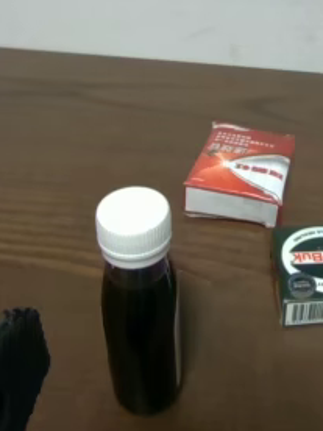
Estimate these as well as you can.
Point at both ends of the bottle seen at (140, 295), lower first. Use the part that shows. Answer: (148, 414) and (132, 187)
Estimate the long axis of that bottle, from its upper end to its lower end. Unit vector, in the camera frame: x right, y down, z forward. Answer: (0.05, 0.85, 0.53)
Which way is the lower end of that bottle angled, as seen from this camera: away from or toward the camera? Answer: away
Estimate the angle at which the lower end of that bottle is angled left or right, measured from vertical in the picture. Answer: 4° right
